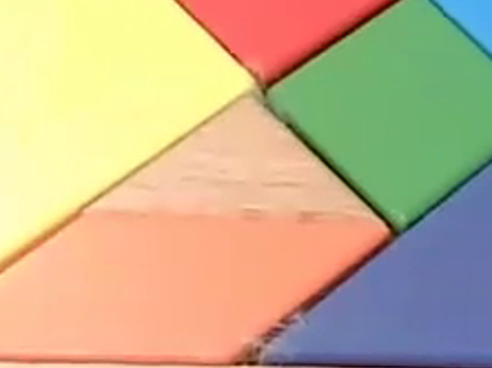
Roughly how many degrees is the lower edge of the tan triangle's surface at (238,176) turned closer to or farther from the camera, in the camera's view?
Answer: 30° closer
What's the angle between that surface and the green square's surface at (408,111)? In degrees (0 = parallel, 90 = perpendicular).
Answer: 1°
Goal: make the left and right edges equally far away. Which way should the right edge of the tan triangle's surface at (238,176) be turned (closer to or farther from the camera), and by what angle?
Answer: Turn it 14° farther from the camera
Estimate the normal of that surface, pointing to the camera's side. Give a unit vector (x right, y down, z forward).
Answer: (-0.21, -0.49, -0.85)
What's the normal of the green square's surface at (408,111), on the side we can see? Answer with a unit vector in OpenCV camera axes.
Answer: (-0.22, -0.47, -0.85)
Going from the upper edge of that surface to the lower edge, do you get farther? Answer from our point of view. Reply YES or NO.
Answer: NO
